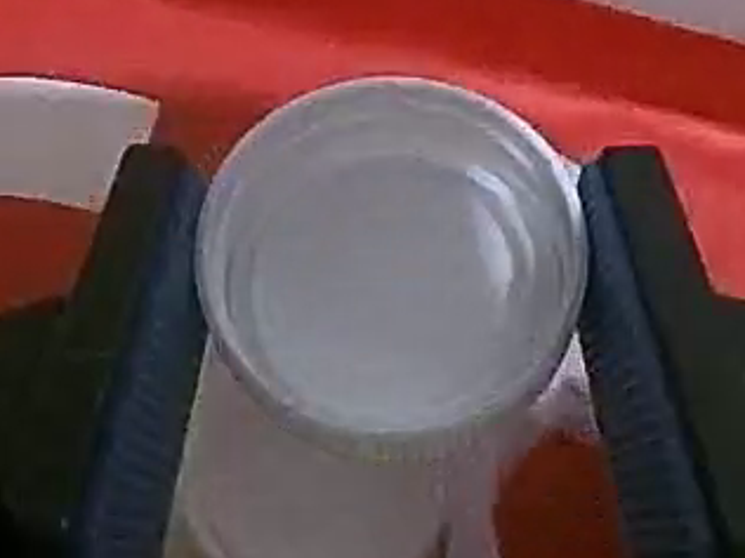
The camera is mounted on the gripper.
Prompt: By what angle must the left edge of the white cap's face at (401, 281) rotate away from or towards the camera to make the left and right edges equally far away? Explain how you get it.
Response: Normal (right, down, forward): [-0.06, -0.33, -0.94]
Result: Turn it towards the camera by 3 deg.

